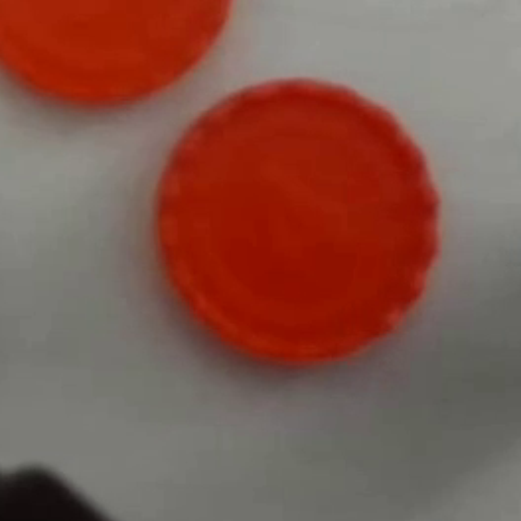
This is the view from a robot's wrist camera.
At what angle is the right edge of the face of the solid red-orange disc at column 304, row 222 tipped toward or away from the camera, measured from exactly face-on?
14 degrees away
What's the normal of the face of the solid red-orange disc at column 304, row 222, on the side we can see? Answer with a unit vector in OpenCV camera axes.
[0.21, 0.01, -0.98]
